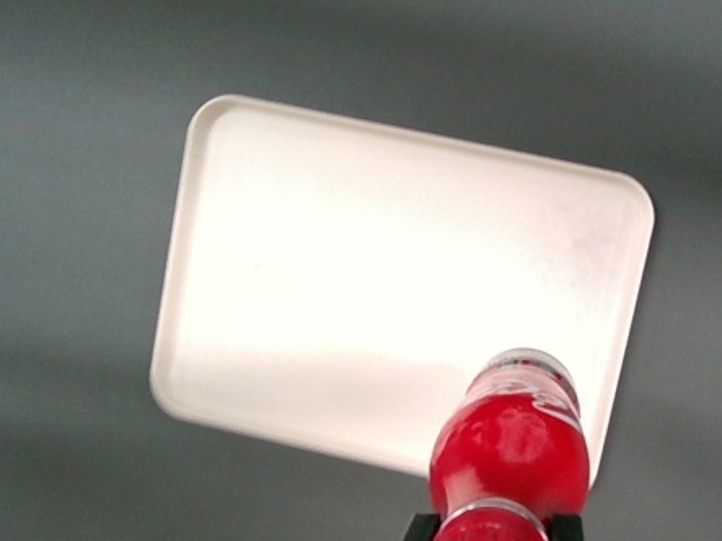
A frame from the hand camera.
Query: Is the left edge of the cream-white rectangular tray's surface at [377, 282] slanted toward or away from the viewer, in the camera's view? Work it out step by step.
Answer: Normal (right, down, forward): (-0.31, -0.01, -0.95)
Result: away
